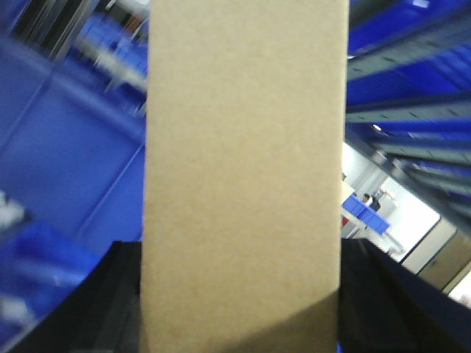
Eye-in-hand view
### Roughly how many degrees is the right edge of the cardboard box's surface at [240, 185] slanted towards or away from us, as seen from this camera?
towards by 1 degree

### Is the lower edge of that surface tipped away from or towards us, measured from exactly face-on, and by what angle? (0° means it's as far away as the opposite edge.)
away by 3 degrees

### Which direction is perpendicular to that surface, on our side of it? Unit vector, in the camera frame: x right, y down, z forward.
(-0.02, 0.03, -1.00)

